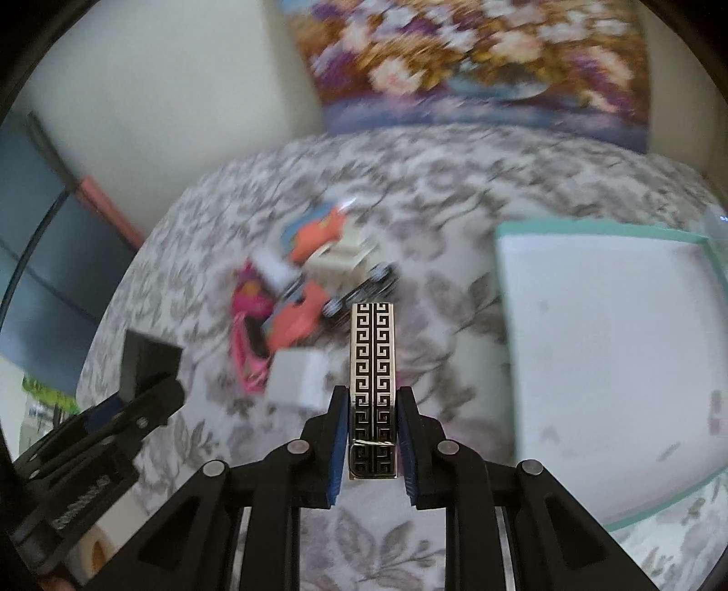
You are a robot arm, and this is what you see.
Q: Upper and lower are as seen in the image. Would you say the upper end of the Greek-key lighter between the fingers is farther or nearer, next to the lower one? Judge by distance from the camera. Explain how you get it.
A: Ends: upper <374, 298>; lower <369, 479>
Axis, lower to upper (right, down, forward): (0.04, -0.88, 0.47)
Result: farther
